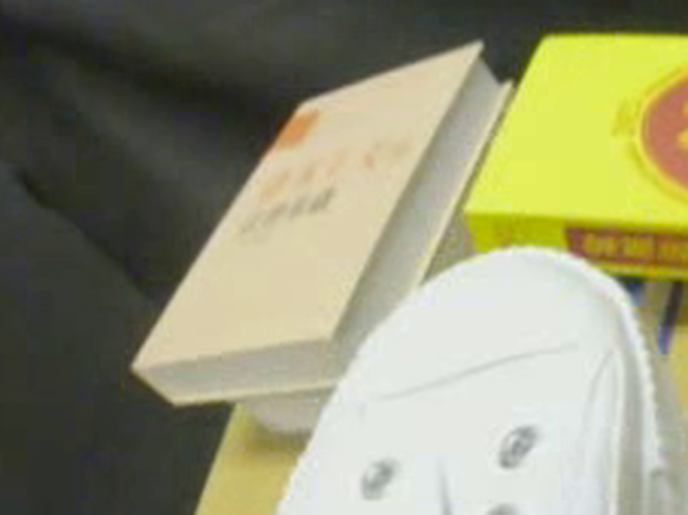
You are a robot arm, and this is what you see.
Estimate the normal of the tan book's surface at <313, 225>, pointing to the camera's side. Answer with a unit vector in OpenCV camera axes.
(-0.58, -0.66, -0.47)
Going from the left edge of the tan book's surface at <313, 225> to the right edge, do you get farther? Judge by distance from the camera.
No.
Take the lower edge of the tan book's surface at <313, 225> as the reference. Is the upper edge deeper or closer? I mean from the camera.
Deeper.
